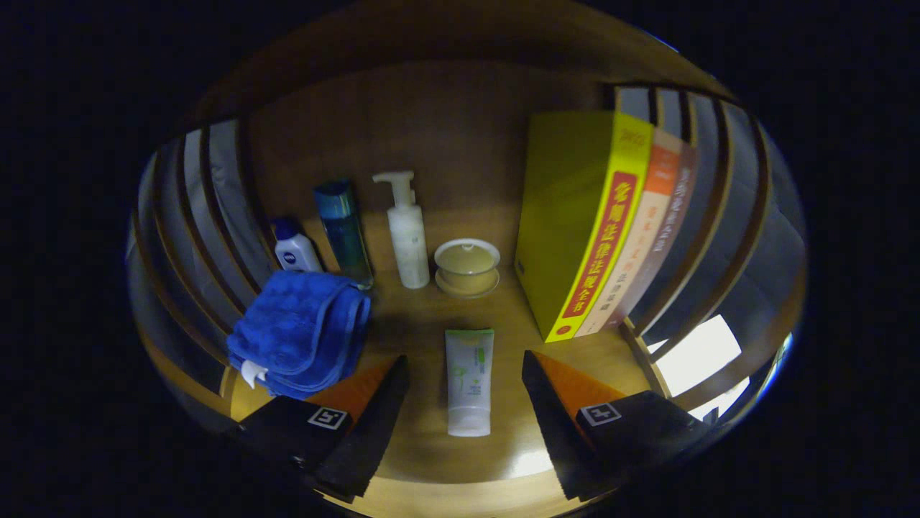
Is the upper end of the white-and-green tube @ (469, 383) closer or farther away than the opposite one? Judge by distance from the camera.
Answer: farther away
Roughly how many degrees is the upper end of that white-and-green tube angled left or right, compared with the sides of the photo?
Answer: 1 deg right
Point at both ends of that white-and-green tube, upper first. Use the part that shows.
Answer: (470, 329) and (468, 437)
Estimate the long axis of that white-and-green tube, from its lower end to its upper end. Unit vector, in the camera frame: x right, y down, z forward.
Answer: [0.04, -0.55, 0.83]
